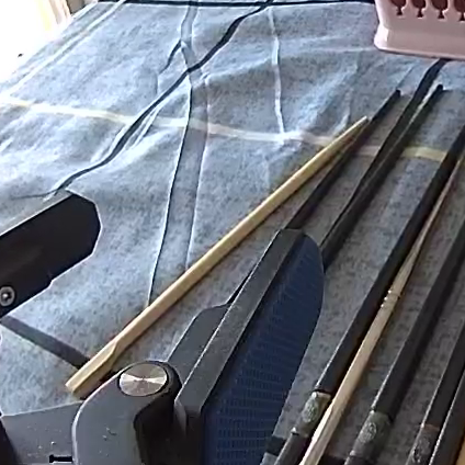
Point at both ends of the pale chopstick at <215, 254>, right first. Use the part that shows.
<367, 117> and <69, 391>
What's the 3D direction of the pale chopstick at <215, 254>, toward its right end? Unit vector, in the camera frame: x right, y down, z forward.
x=0.70, y=-0.62, z=0.36
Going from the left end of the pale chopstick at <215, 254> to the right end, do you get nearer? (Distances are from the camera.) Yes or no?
no
